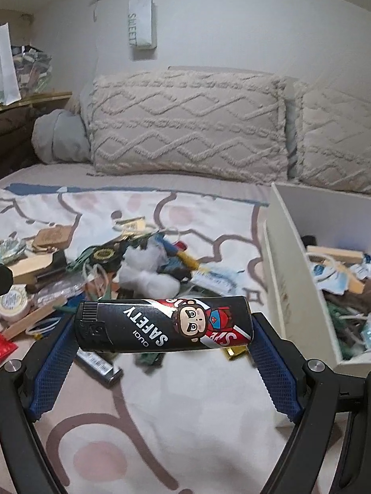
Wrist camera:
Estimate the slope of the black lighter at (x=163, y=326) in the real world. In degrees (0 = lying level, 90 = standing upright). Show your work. Ends: right (x=252, y=319); left (x=74, y=326)
Axis, left to right (right, down, forward): [0.99, -0.03, 0.11]
Up: [0.03, -0.84, -0.54]
Result: 0°
